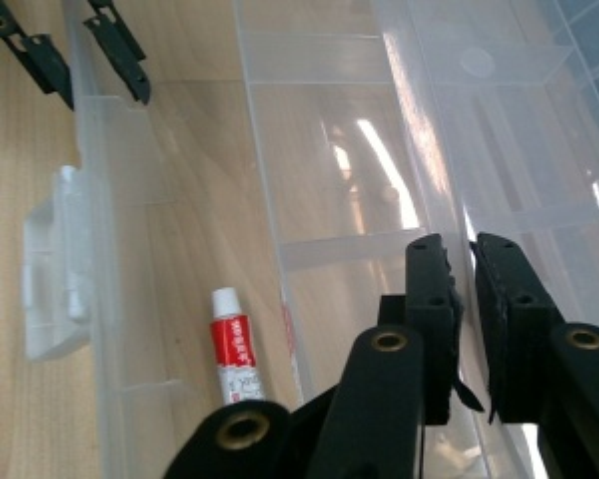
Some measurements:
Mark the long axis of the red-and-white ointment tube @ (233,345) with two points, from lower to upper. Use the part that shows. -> (243,403) and (223,289)
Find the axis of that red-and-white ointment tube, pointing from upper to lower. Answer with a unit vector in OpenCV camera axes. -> (0.20, 0.92, -0.34)
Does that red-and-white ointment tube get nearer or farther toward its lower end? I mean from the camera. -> nearer
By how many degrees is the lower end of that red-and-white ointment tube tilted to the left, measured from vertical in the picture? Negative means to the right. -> -10
